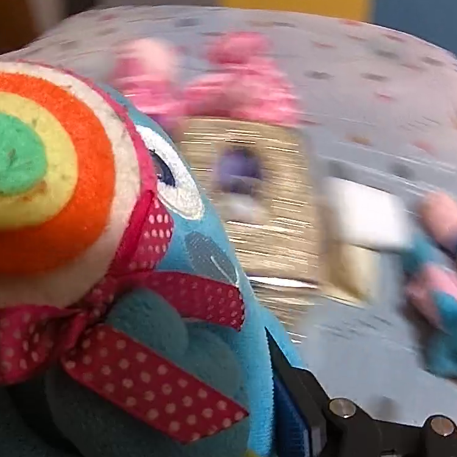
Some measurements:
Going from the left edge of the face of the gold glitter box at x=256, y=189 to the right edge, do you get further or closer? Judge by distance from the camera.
Further.
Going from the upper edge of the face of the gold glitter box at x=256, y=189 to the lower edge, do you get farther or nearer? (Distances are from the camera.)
Nearer.
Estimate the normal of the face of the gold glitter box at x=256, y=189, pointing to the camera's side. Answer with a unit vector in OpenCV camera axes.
[0.12, -0.63, -0.77]
